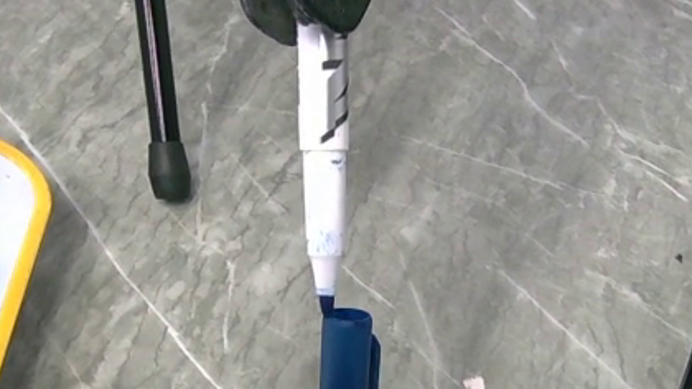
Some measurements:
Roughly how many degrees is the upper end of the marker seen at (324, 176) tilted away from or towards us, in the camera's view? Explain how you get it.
Ends: upper (322, 24); lower (326, 314)
Axis, lower to upper (right, down, forward): [0.00, -0.99, -0.10]
Result: Towards us by 5 degrees.

